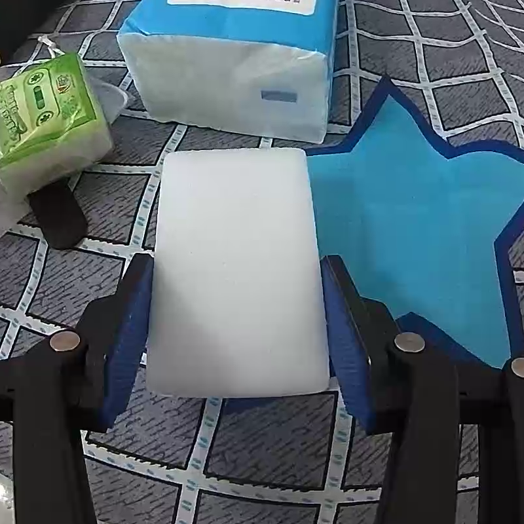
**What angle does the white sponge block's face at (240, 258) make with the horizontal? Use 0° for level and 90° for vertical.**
5 deg.

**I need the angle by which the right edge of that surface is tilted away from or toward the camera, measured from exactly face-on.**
1 deg away.

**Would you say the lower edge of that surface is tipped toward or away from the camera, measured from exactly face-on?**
Toward.

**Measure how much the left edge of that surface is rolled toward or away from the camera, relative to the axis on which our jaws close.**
0 deg.

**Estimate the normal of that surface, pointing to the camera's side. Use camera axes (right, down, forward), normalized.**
[0.06, -0.41, -0.91]

